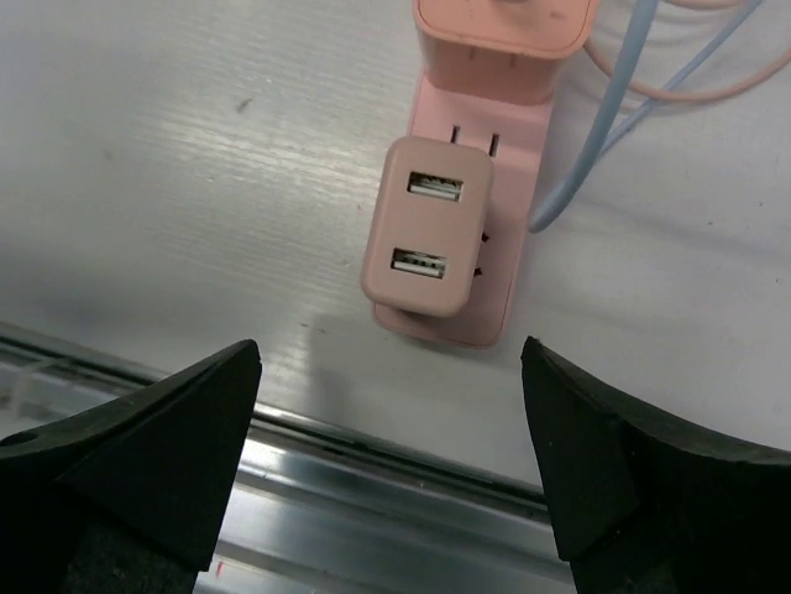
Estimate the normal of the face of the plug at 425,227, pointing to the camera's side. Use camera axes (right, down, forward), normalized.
(-0.10, 0.00, -1.00)
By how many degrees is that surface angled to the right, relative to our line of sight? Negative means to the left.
-2
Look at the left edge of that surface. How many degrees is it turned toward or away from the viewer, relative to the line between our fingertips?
4° away.
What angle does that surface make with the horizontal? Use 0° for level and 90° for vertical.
1°.
